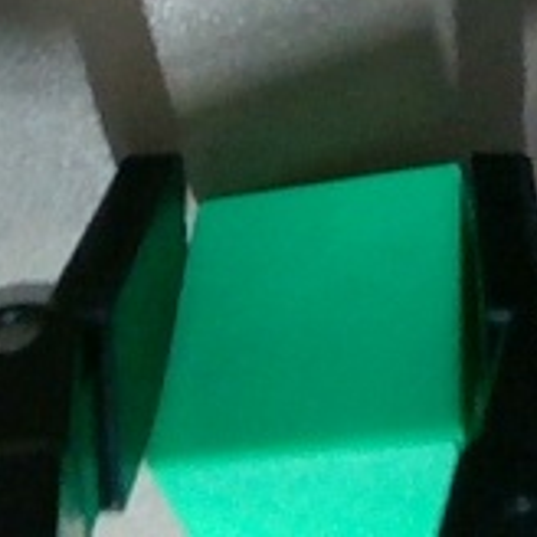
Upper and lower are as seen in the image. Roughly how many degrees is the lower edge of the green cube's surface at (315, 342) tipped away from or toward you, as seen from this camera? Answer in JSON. {"direction": "toward", "degrees": 45}
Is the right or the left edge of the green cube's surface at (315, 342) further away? left
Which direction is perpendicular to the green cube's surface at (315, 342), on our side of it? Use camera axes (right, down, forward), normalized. (-0.21, -0.73, -0.65)
